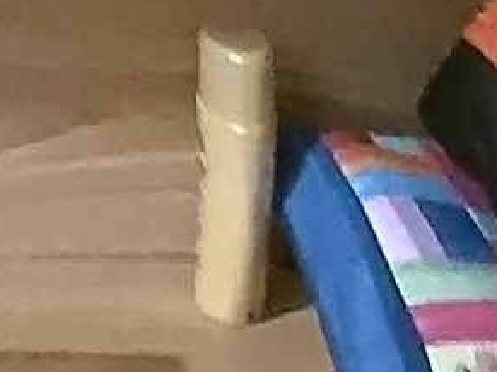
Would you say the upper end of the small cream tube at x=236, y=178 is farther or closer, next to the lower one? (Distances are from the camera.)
Closer
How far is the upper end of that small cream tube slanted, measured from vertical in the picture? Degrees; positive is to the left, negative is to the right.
-1
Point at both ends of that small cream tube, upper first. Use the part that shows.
x=234, y=29 and x=230, y=327
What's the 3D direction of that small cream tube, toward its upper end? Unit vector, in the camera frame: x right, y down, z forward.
(0.05, -0.90, -0.43)
